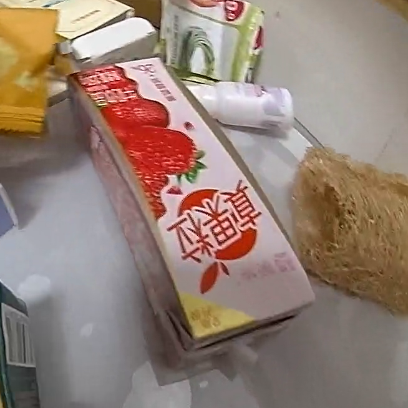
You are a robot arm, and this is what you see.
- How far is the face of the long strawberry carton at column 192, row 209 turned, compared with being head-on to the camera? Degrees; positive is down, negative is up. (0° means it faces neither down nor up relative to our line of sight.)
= -36
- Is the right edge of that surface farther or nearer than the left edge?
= farther
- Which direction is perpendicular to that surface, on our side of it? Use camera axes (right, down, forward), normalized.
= x=0.22, y=-0.59, z=-0.78
